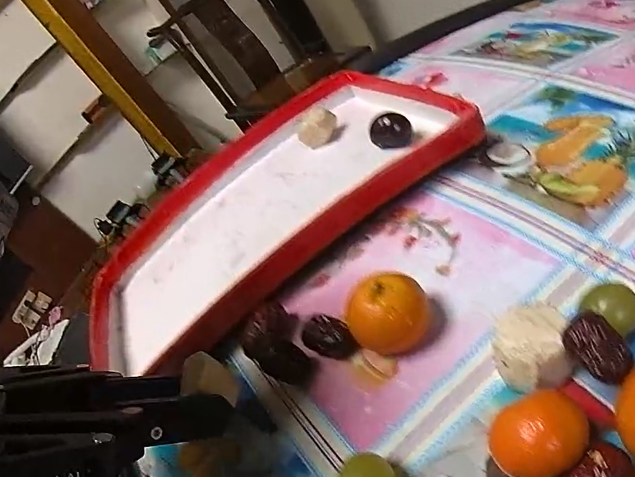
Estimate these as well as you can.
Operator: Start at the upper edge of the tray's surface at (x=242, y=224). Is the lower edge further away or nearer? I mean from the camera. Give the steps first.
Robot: Normal (right, down, forward): x=-0.49, y=-0.67, z=-0.56
Result: nearer
